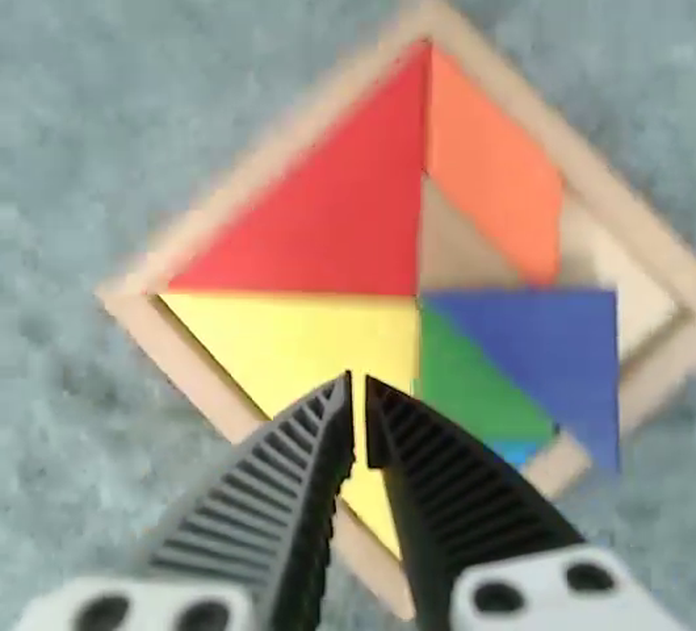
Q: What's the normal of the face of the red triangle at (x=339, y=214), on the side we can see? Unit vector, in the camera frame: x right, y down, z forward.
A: x=-0.19, y=-0.02, z=-0.98
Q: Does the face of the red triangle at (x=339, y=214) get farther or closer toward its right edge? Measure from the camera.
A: Closer.
